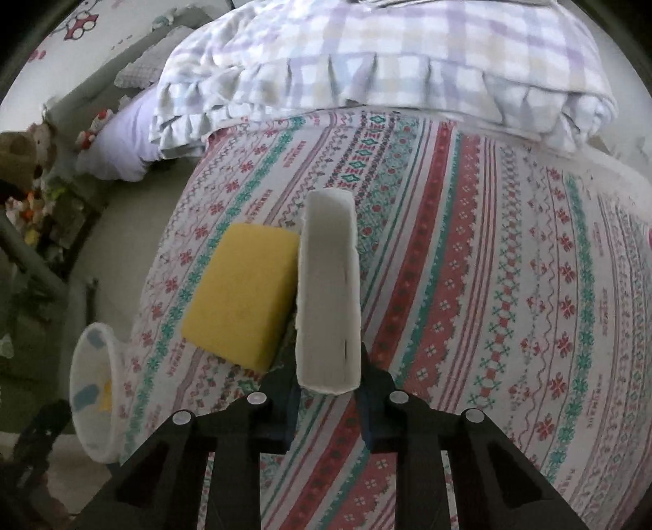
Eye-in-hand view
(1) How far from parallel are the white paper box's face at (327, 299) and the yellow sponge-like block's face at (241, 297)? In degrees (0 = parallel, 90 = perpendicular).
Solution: 8 degrees
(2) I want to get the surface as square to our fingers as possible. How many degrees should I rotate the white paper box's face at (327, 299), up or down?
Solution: Turn it down by 33 degrees
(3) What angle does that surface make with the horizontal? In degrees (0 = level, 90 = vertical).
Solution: 9 degrees
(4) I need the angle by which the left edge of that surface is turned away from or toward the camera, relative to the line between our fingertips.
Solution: Away by 5 degrees
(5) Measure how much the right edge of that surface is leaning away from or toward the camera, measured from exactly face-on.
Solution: Toward by 4 degrees
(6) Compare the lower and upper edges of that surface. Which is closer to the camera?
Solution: Lower
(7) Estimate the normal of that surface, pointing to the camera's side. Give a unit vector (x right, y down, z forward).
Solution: [-0.08, -0.39, -0.92]
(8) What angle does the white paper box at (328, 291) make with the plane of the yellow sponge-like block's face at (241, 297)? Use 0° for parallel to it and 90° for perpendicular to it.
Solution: 3 degrees
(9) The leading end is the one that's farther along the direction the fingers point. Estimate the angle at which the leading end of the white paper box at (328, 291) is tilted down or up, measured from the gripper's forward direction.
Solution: Up by 57 degrees
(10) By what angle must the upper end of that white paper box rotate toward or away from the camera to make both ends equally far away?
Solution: Turn it toward the camera by 20 degrees
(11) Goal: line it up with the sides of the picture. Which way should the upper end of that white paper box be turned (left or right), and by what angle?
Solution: Turn it right by 1 degree
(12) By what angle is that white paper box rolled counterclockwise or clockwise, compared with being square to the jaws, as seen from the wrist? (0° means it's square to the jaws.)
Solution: Counterclockwise by 1 degree
